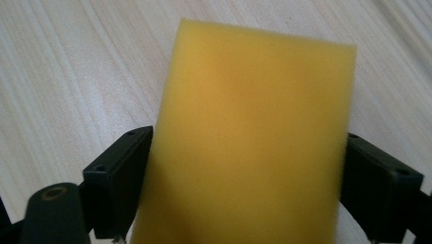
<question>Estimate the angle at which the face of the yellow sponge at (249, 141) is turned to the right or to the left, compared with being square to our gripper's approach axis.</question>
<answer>2 degrees to the left.</answer>
